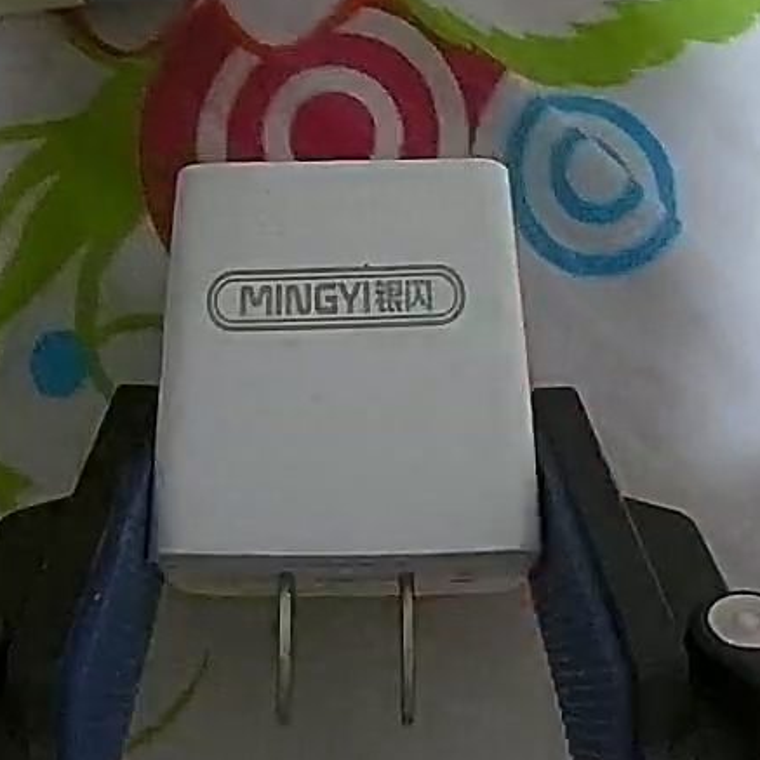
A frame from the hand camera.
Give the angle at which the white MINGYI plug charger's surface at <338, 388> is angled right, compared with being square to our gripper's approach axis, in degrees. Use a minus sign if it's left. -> -1
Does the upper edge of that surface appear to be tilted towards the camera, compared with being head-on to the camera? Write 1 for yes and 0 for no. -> 0
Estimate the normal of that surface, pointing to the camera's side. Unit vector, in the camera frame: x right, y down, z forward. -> (0.02, -0.29, -0.96)
